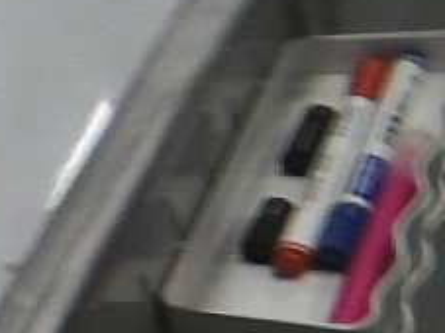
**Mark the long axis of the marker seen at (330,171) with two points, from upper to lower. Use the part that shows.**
(381,59) and (282,276)

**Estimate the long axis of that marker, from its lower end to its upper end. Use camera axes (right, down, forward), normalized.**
(0.30, -0.65, 0.70)

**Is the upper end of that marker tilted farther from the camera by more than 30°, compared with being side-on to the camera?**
Yes.

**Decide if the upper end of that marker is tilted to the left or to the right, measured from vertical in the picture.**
Right.

